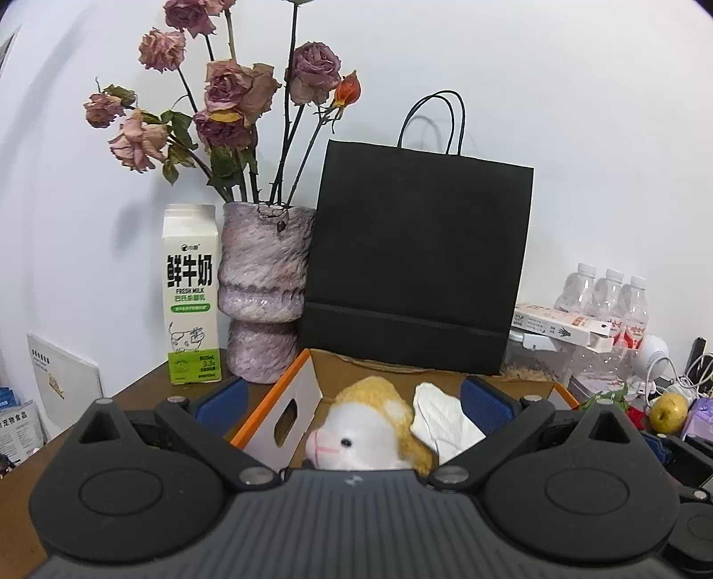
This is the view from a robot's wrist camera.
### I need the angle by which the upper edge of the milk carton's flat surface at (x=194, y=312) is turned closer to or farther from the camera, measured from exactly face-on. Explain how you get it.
Normal (right, down, forward): [0.50, 0.21, -0.84]
Result: 16° closer

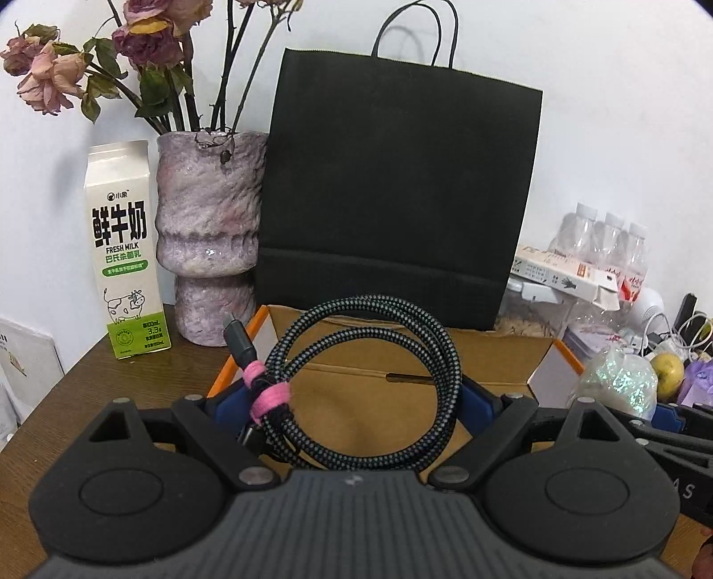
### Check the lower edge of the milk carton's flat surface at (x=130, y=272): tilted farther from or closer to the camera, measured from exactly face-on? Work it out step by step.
Normal (right, down, forward): [0.60, 0.37, -0.71]
Result: farther

